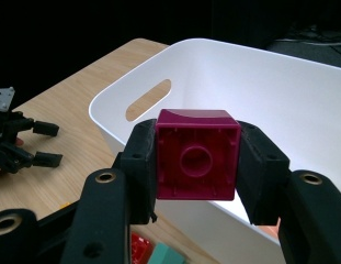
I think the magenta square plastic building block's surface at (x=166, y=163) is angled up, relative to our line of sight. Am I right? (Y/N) N
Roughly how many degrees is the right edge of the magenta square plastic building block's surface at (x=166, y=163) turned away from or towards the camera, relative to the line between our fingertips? 0 degrees.
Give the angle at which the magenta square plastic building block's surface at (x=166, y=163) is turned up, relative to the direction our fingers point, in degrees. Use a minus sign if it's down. 6
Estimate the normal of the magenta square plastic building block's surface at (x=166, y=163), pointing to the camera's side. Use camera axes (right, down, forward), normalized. [-0.01, 0.20, -0.98]
